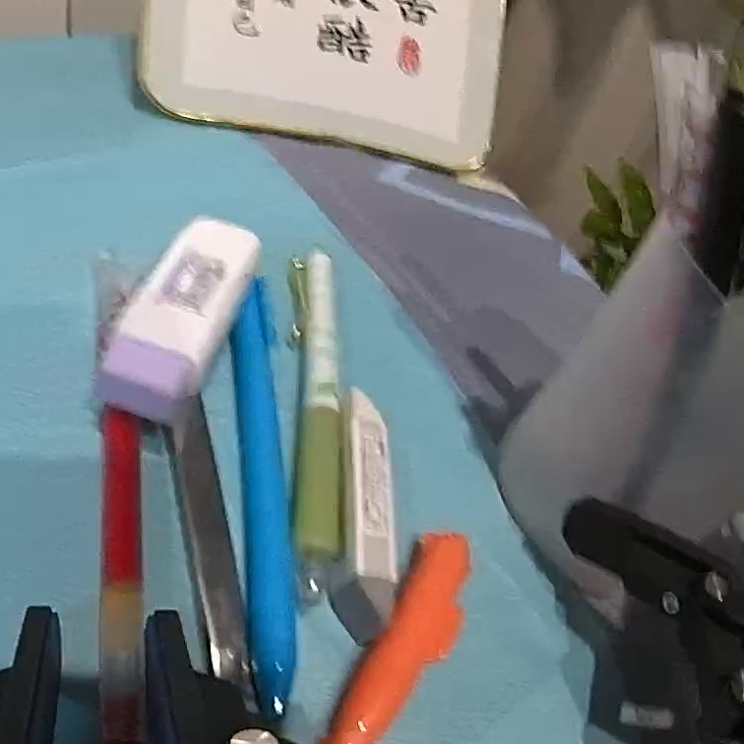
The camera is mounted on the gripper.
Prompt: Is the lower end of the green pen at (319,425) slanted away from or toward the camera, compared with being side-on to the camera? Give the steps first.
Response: Ends: lower (315,602); upper (311,249)
Axis, upper to lower (right, down, forward): (0.07, 0.72, -0.69)
Result: Toward.

